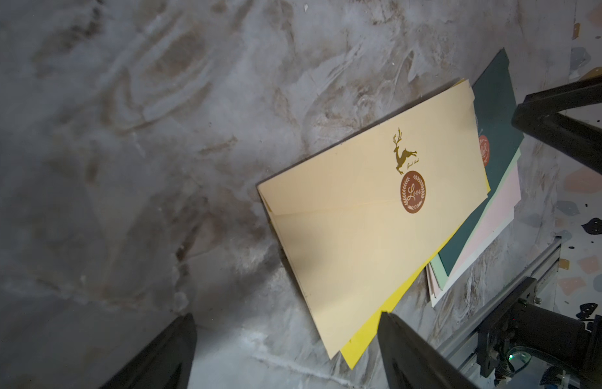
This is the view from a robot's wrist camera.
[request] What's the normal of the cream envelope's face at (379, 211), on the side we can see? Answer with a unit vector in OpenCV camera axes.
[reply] (0.53, 0.06, -0.85)
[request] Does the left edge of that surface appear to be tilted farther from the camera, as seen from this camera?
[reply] No.
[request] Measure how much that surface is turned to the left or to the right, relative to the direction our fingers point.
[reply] Right by 30 degrees.
